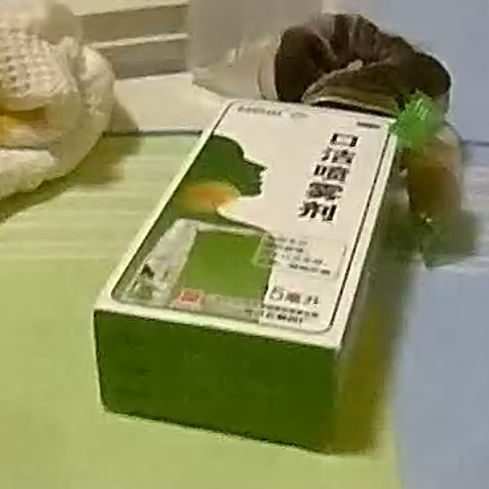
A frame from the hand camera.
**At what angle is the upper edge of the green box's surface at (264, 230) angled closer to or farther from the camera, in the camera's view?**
farther from the camera by 58°

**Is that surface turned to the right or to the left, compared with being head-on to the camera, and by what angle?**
to the right by 2°

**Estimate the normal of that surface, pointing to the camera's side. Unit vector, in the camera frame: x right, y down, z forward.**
x=0.01, y=-0.84, z=-0.55

